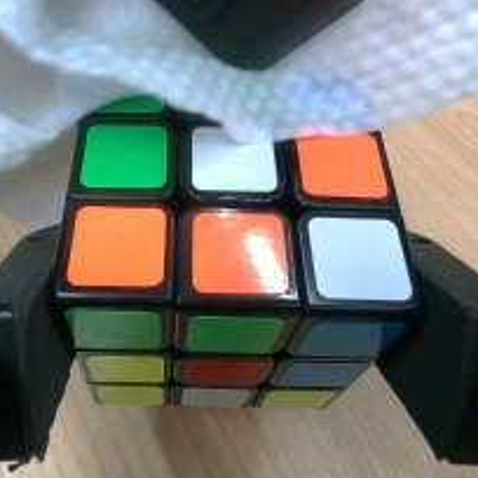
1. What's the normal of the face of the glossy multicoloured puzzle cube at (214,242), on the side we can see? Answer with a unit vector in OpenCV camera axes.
x=0.15, y=-0.51, z=-0.85
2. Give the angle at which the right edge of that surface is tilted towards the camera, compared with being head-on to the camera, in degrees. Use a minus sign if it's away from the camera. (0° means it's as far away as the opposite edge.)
-7
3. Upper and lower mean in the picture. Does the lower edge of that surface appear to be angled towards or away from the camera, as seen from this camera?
towards
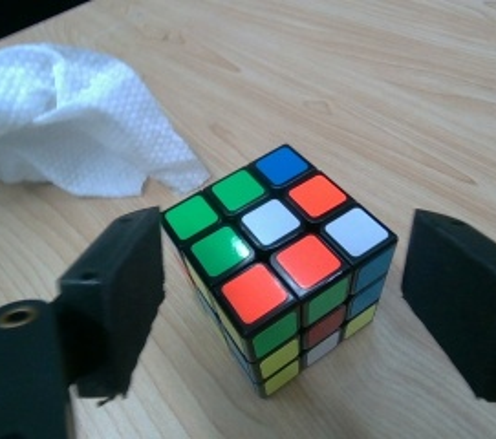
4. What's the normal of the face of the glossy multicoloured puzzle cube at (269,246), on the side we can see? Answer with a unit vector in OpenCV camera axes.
x=-0.10, y=-0.61, z=-0.78
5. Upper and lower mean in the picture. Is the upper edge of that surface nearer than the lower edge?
no
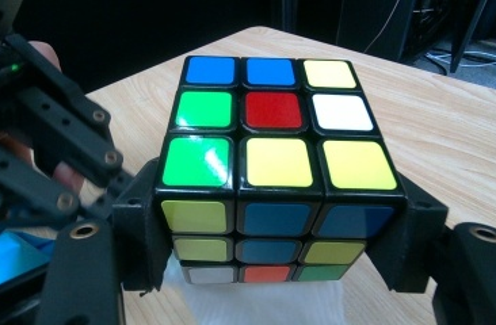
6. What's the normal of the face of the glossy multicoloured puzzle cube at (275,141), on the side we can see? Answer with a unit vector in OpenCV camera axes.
x=0.06, y=-0.64, z=-0.77
